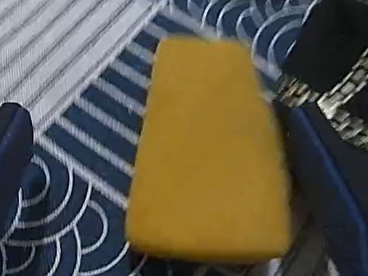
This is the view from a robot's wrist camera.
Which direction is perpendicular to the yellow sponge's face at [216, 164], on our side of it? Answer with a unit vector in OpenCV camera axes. x=0.02, y=-0.39, z=-0.92
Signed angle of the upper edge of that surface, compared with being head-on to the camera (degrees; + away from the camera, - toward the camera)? 20
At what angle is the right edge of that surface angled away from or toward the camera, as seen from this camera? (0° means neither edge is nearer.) away from the camera by 5 degrees
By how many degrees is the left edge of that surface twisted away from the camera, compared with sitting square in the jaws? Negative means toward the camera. 2
